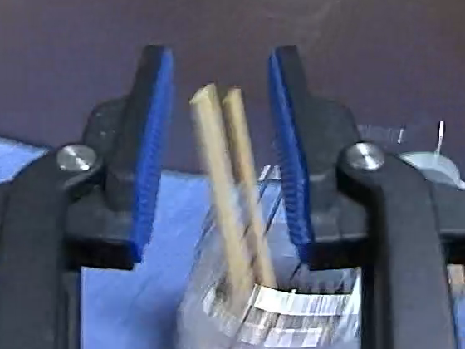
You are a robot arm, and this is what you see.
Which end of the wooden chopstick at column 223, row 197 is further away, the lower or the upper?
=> the lower end
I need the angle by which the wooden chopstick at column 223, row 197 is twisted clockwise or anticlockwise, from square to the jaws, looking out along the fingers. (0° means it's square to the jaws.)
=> anticlockwise by 9 degrees
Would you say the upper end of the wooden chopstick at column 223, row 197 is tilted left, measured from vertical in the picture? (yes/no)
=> yes
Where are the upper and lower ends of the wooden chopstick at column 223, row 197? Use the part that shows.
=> column 202, row 85 and column 246, row 307
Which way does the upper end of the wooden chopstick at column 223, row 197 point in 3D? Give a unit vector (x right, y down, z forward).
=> (-0.15, -0.83, -0.54)
